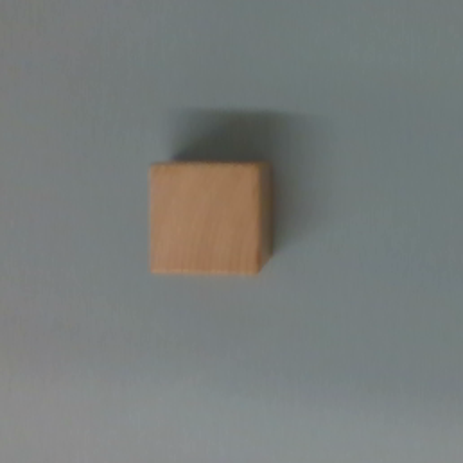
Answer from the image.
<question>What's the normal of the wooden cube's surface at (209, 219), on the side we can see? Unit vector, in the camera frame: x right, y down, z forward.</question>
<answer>(-0.17, 0.10, -0.98)</answer>
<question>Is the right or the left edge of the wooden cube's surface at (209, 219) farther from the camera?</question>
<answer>The left edge.</answer>
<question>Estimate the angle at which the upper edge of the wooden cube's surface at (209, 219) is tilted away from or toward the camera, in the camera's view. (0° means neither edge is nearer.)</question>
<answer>5 degrees toward the camera.</answer>
